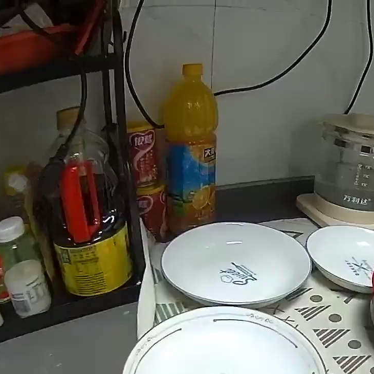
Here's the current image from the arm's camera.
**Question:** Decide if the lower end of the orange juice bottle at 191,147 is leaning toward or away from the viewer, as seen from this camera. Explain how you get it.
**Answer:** Ends: lower 192,231; upper 193,63
Axis, upper to lower (right, down, forward): [0.03, 0.96, 0.27]
Result: Away from the viewer.

